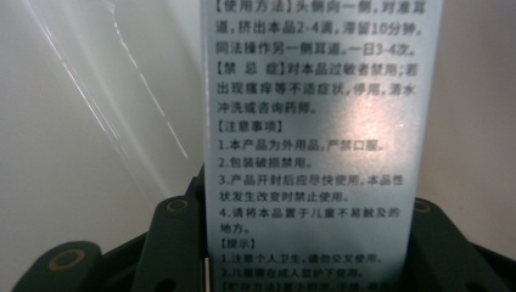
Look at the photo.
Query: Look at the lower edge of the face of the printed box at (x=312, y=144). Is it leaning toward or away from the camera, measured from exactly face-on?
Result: away from the camera
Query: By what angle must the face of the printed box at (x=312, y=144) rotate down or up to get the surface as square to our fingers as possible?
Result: turn it down by 4 deg
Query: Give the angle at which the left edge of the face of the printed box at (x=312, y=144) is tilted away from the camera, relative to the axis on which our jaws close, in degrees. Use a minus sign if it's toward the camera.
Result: 0
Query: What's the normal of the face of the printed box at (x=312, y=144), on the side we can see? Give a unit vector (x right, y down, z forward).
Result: x=0.01, y=0.22, z=-0.97
